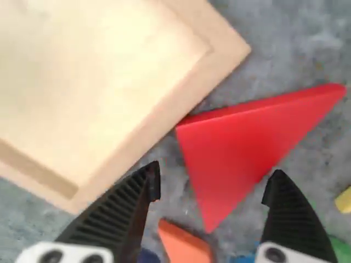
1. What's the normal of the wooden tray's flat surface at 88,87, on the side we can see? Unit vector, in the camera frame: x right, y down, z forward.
x=-0.06, y=0.46, z=-0.89
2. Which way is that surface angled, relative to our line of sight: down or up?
down
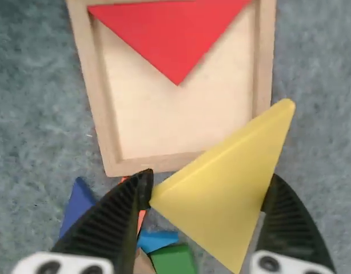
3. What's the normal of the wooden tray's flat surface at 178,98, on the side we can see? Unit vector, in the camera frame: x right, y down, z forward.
x=0.07, y=0.39, z=-0.92
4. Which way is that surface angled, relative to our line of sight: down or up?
down
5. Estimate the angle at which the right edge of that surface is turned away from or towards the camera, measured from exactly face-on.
away from the camera by 5 degrees
